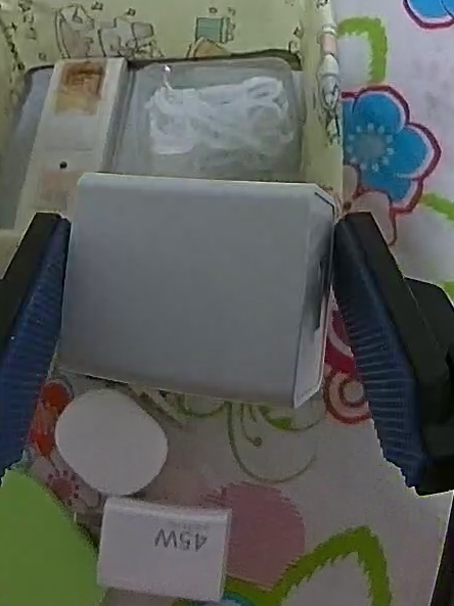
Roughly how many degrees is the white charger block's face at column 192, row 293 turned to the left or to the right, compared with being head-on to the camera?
20 deg left
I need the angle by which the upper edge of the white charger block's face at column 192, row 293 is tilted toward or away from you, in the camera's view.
2 deg toward
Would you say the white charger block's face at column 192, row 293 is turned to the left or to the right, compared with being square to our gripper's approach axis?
left
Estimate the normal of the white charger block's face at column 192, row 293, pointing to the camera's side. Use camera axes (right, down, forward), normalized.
[-0.29, 0.05, -0.96]
